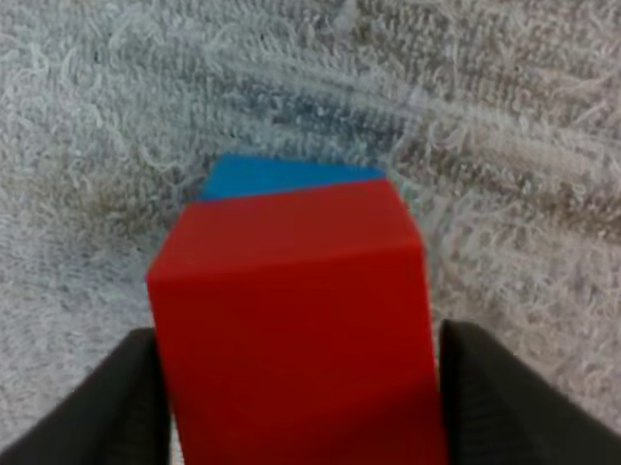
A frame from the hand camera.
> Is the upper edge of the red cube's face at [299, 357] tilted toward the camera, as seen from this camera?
Yes
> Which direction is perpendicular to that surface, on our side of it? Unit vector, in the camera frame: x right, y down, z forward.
[0.12, 0.26, -0.96]
